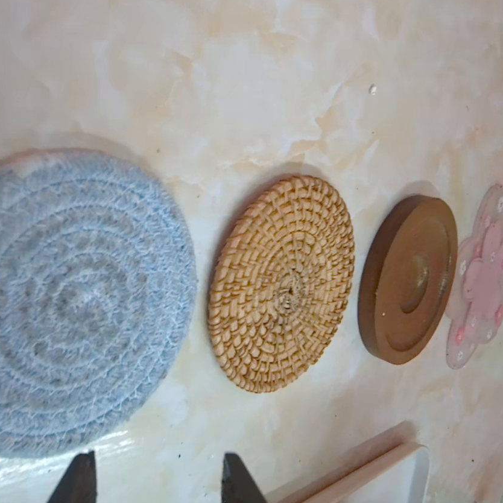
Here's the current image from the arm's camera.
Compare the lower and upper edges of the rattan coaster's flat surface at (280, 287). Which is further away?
the lower edge
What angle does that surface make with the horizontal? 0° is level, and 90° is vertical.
1 degree
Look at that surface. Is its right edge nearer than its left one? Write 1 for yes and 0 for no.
0
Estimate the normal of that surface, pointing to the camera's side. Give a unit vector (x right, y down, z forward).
x=0.71, y=0.22, z=-0.66
